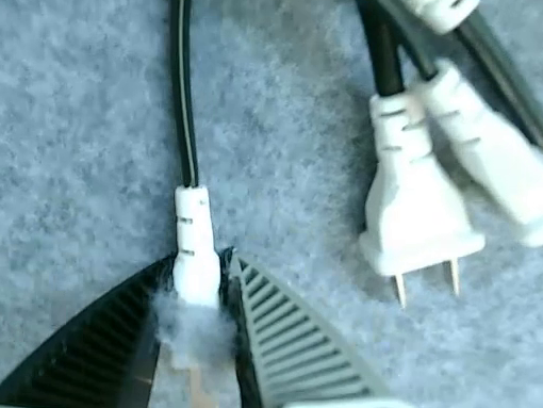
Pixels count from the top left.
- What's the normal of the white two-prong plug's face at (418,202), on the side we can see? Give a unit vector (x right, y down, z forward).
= (0.08, 0.30, -0.95)
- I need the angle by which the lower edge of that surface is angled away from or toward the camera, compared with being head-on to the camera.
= 19 deg away
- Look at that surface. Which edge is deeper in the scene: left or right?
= right
